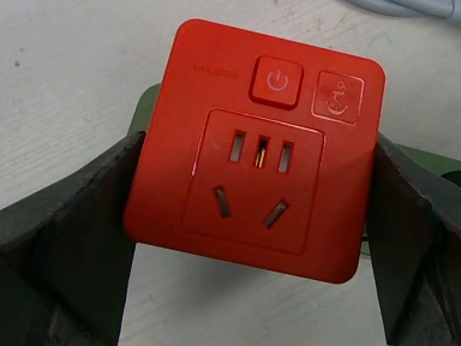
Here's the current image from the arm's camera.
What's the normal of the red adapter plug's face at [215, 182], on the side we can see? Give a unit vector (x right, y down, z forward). [-0.01, -0.04, -1.00]
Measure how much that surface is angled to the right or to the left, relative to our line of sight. To the left by 2 degrees.
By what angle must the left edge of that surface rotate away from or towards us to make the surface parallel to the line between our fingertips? Turn it away from us by 5 degrees.
